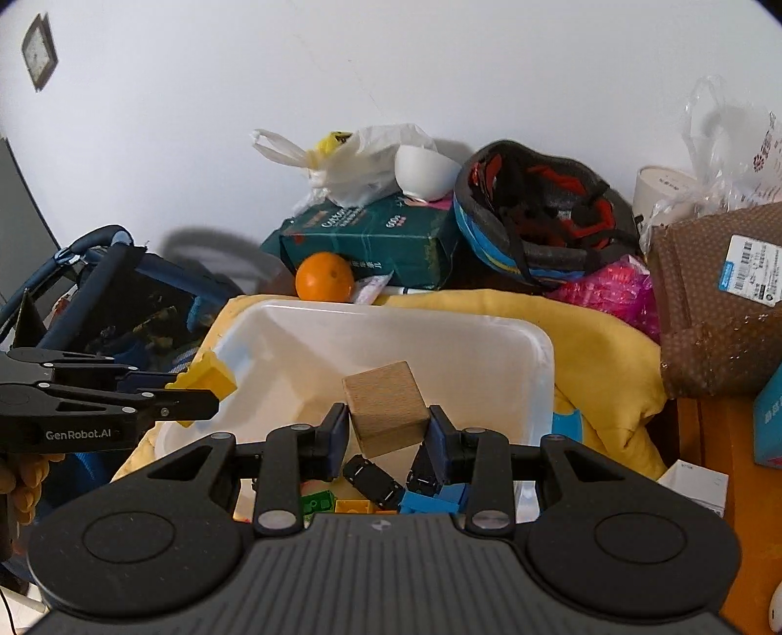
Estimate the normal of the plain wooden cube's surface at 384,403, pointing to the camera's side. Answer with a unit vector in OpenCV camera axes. x=-0.07, y=-0.68, z=-0.73
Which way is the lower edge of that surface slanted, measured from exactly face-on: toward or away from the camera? toward
